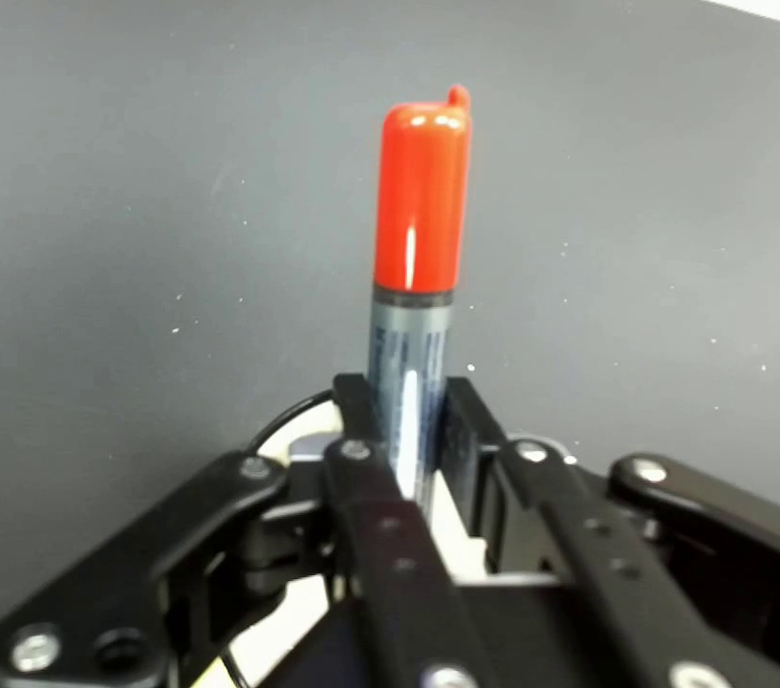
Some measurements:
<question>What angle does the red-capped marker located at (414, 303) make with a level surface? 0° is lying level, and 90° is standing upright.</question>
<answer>30 degrees</answer>
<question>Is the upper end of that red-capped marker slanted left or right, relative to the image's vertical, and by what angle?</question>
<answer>right by 4 degrees</answer>
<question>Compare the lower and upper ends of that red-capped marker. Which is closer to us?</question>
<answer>the upper end</answer>
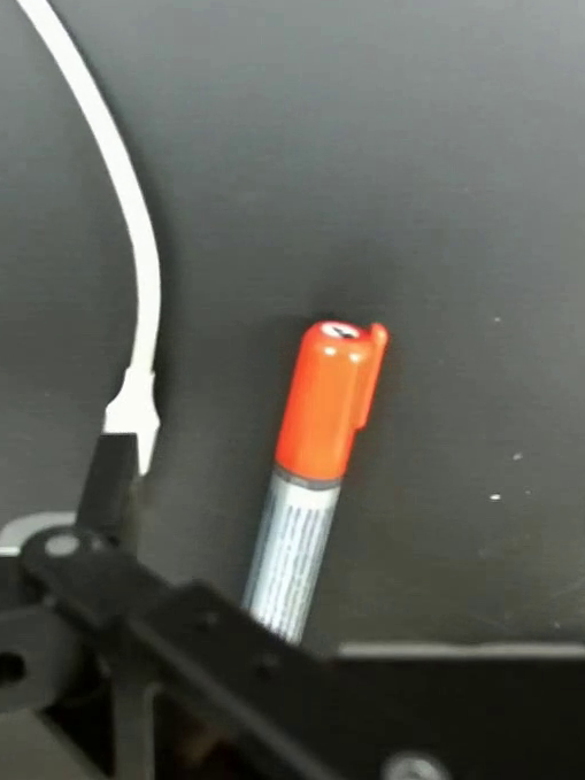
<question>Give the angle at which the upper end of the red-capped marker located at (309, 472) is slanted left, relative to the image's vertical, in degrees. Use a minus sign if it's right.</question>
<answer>-15</answer>
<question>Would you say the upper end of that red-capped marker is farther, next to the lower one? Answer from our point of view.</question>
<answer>no</answer>
